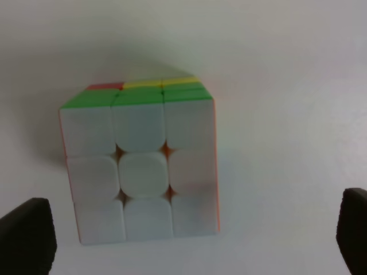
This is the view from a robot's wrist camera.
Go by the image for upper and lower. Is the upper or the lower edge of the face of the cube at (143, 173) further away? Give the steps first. Normal (right, down, forward): [0.05, 0.26, -0.96]
Result: the lower edge
